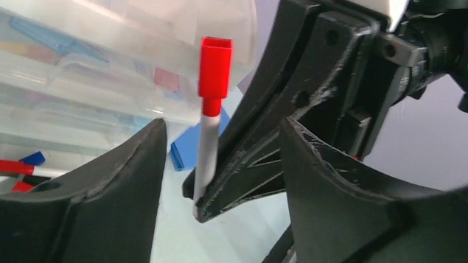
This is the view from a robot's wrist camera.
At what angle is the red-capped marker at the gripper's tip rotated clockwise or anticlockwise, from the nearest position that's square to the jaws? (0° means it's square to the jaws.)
6 degrees clockwise
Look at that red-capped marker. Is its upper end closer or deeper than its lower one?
closer
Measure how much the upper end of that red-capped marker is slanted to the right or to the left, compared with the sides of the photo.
5 degrees right
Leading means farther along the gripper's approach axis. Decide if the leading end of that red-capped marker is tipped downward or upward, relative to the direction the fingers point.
up
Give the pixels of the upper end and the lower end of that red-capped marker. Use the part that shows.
(217, 38) and (203, 203)
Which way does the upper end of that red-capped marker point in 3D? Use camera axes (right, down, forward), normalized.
x=0.11, y=-0.79, z=-0.61
